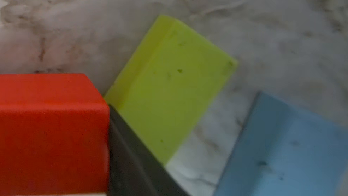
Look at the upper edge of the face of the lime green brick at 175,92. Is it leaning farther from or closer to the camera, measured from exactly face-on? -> closer
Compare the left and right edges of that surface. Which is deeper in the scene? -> right
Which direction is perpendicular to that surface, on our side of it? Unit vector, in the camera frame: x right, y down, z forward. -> (0.43, 0.41, -0.80)
